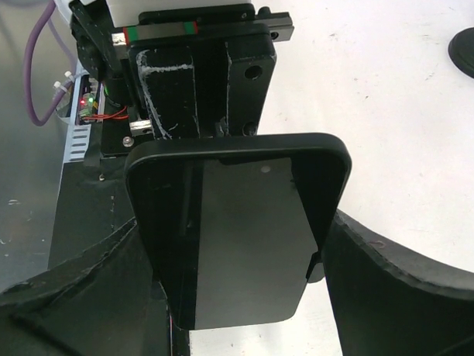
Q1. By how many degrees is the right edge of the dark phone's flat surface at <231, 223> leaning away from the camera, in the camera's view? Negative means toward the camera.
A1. 7

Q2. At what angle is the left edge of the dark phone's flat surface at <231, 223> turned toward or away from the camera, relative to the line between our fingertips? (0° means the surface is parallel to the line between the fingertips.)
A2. toward the camera by 5 deg

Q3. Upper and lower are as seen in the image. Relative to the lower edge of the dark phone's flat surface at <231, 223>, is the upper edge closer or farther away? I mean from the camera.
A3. closer

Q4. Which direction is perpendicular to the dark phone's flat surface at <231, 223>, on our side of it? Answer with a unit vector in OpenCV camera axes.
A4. (0.09, 0.71, -0.70)

